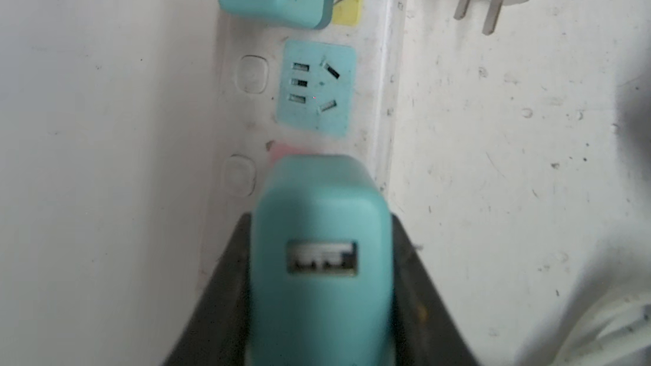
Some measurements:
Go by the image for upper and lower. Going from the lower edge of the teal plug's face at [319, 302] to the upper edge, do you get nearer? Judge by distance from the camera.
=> Yes.
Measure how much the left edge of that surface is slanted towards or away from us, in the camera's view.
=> 0°.
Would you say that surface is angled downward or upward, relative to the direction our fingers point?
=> Upward.
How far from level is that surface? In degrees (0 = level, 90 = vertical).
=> 24°.
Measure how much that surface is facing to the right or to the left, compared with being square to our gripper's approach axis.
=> 1° to the left.
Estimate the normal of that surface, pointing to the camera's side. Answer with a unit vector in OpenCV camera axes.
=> (0.02, 0.30, -0.95)
